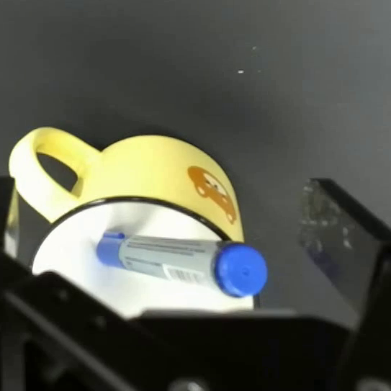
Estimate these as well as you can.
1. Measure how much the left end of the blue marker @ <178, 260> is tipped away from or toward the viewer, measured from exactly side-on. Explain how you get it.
Ends: left <96, 248>; right <267, 273>
Axis, right to left (right, down, forward): [-0.59, 0.04, 0.80]
Result: 57 degrees away
